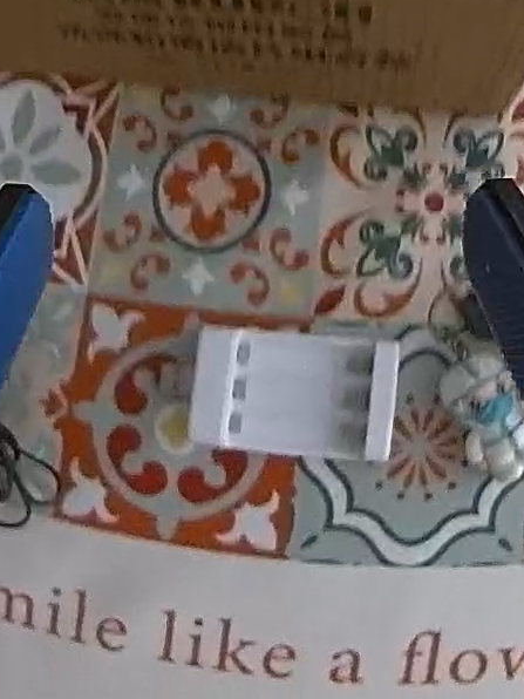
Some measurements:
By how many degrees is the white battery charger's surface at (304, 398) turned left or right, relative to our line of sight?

2° left.

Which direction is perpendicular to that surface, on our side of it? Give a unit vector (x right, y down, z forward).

(-0.10, -0.02, -0.99)

